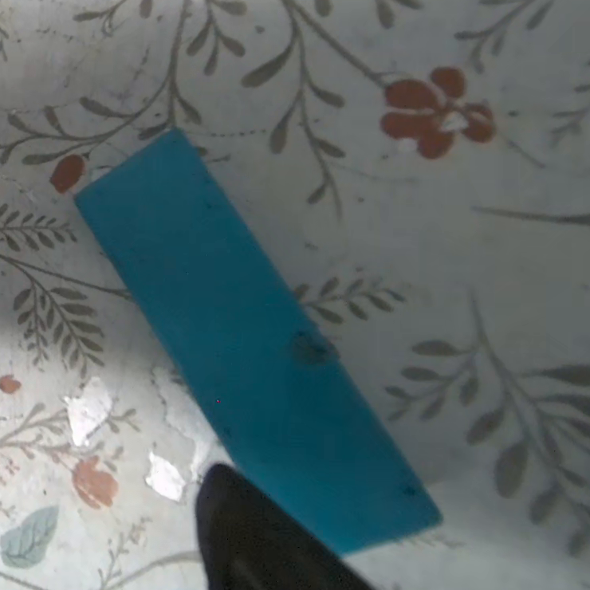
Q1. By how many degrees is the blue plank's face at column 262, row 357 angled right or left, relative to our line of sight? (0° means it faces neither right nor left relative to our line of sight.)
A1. right by 5 degrees

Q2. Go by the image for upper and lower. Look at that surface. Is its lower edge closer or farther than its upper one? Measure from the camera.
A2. farther

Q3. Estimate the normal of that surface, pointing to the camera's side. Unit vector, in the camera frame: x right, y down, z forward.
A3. x=0.13, y=0.17, z=-0.98

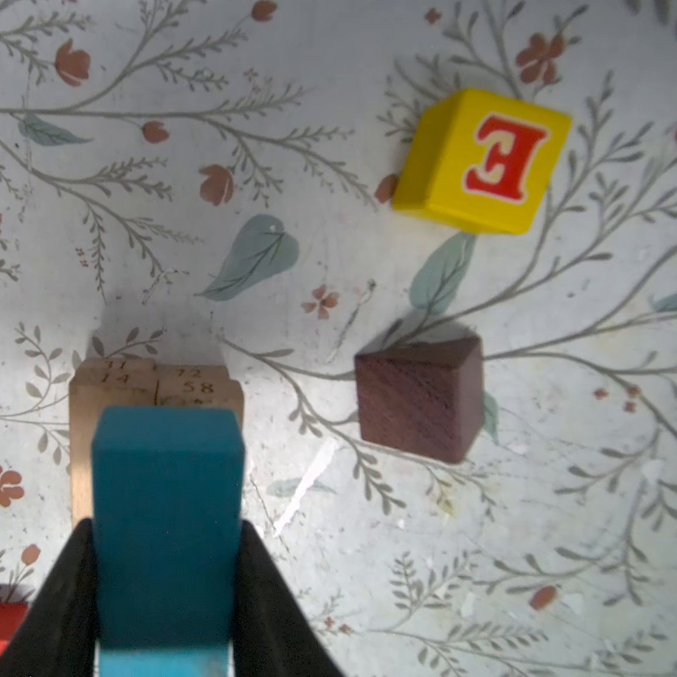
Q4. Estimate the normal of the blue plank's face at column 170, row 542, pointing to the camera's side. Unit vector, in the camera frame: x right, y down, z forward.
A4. x=0.38, y=0.25, z=-0.89

